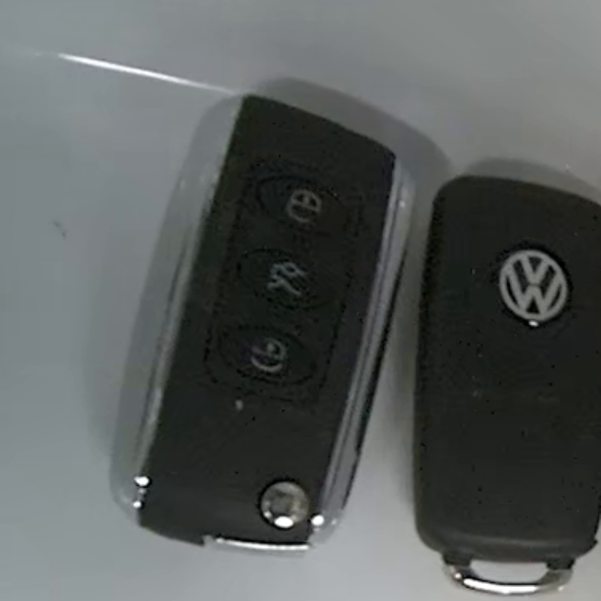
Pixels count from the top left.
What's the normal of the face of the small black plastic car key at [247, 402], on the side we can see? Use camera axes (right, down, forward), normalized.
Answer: [0.05, -0.14, -0.99]
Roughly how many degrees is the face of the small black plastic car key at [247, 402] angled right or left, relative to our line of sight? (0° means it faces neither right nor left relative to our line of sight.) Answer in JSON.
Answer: {"direction": "right", "degrees": 1}
